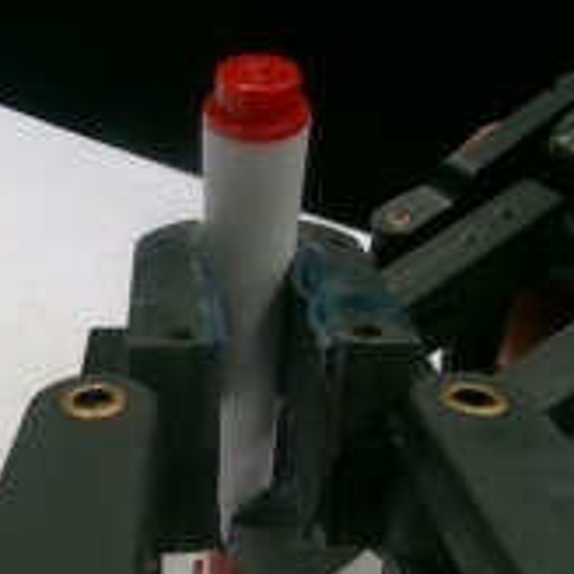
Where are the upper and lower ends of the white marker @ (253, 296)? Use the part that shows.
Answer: (260, 54) and (246, 531)
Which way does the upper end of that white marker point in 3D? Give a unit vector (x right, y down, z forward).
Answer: x=0.04, y=-0.90, z=-0.42
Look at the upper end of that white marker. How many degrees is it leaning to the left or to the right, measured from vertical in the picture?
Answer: To the right by 2 degrees.
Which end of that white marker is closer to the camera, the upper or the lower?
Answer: The upper end.
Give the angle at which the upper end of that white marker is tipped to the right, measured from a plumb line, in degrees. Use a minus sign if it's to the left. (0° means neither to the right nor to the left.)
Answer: -13
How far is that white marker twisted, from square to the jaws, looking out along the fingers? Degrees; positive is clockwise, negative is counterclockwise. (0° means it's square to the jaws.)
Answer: 0
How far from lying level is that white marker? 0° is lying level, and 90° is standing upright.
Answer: 76 degrees.
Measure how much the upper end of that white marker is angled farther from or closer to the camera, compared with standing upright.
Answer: Farther from the camera by 3 degrees.
